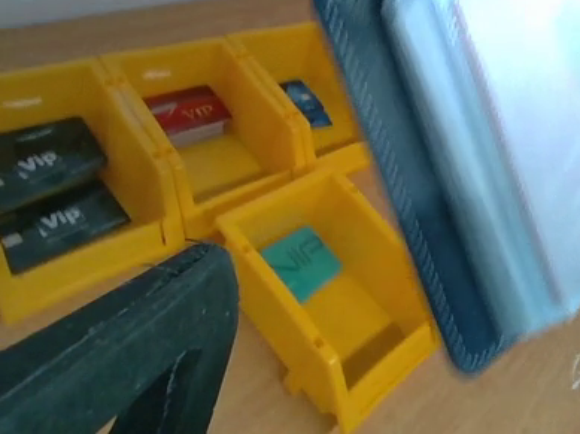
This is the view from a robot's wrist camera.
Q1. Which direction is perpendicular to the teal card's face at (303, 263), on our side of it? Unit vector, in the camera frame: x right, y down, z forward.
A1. [0.23, -0.57, -0.79]

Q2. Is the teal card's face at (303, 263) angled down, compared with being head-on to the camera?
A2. No.

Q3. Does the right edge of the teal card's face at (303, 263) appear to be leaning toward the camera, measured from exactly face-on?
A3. No.

